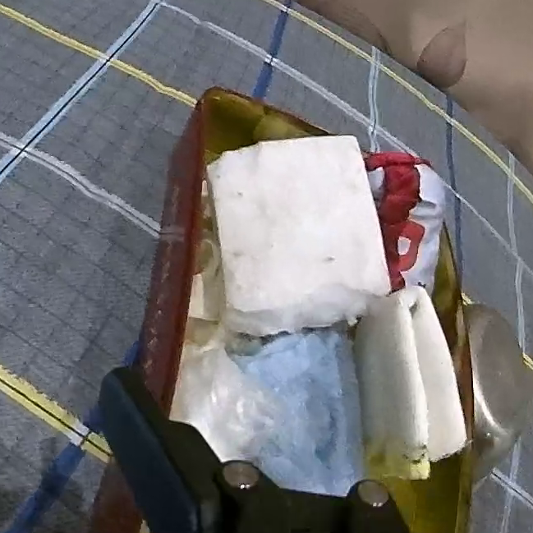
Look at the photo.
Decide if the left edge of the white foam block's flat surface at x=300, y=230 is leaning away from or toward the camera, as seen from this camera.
Toward the camera
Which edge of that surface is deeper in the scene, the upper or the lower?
The upper edge
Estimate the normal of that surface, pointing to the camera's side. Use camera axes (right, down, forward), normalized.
[0.21, -0.38, -0.90]
